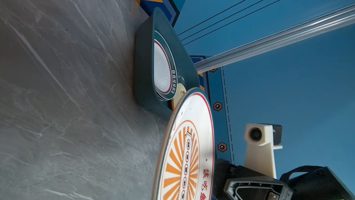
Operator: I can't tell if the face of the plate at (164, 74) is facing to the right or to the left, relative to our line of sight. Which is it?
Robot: to the right
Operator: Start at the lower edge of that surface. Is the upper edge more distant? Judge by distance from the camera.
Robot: yes
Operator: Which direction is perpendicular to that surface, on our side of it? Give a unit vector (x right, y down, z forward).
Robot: (0.83, -0.26, -0.49)
